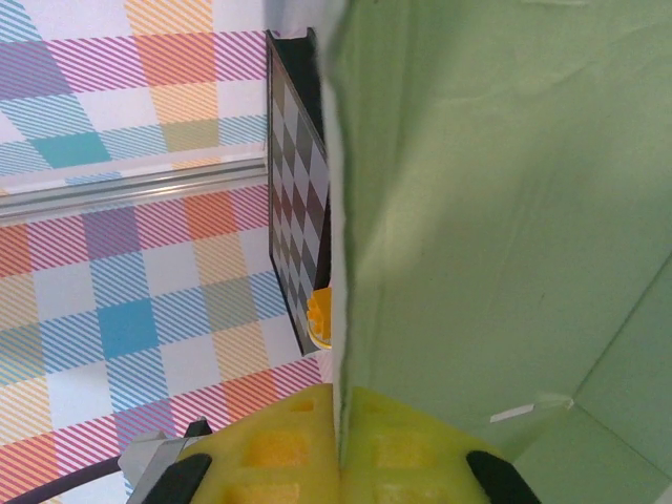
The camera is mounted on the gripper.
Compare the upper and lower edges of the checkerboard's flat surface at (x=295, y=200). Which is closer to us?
The upper edge.
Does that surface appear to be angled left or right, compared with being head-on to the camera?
Left.
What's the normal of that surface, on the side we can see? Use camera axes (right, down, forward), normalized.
x=-0.93, y=0.21, z=-0.30
